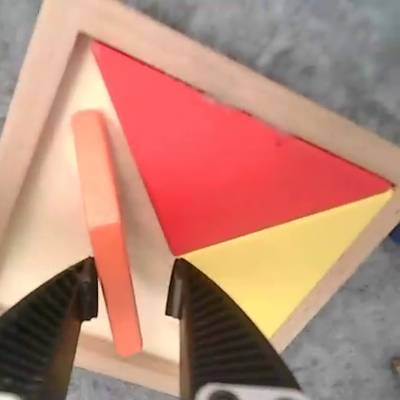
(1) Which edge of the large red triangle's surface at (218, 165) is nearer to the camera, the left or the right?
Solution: Left
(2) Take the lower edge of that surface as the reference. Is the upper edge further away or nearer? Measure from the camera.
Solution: Nearer
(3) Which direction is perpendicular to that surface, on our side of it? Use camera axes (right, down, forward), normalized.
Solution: [0.09, 0.49, -0.87]
